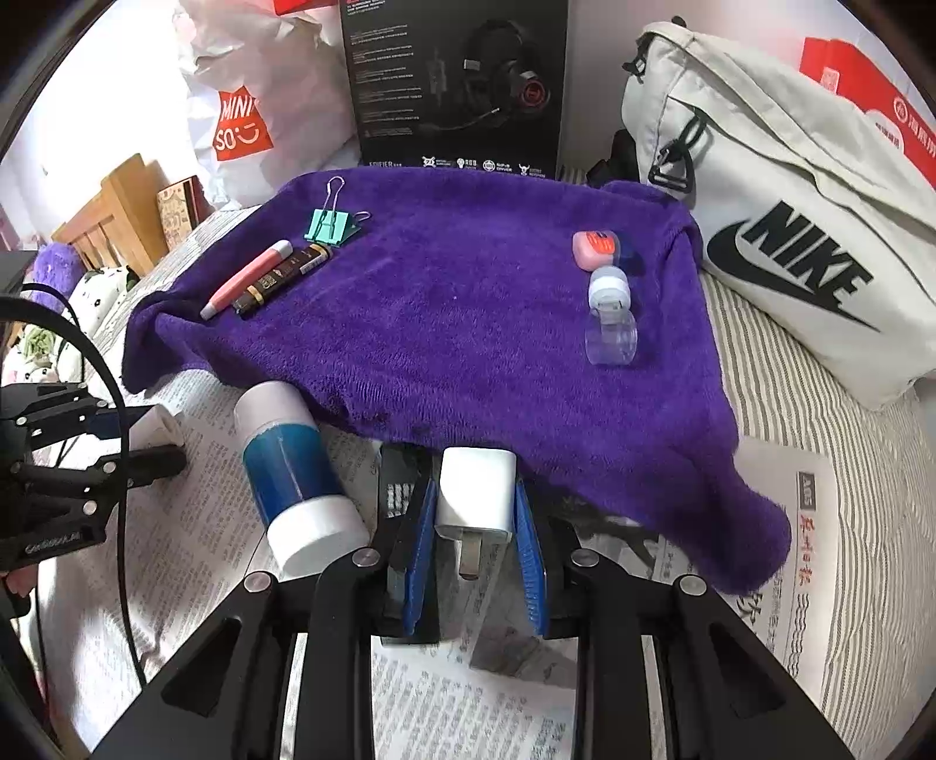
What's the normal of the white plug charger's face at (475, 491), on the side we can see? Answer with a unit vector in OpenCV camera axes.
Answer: x=-0.11, y=-0.55, z=-0.83
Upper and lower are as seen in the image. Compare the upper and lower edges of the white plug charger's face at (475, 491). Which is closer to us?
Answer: Lower
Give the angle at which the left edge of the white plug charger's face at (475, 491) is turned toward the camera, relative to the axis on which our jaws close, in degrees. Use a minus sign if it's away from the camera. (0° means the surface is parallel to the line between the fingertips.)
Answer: -5
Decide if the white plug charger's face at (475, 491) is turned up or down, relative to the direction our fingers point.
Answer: Up
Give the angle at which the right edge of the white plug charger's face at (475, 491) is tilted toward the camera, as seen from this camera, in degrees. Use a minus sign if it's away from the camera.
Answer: 5
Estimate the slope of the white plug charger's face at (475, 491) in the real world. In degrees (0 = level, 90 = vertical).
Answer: 3 degrees
